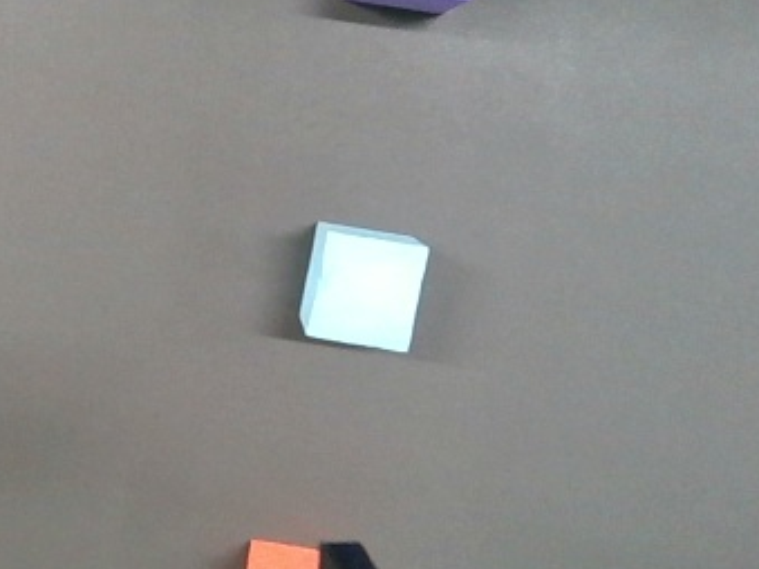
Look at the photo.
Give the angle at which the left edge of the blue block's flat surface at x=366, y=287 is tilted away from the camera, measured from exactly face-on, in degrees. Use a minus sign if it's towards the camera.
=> -7
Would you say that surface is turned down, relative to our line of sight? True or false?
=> True.
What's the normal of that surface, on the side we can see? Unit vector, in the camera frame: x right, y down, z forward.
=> [0.13, 0.15, -0.98]
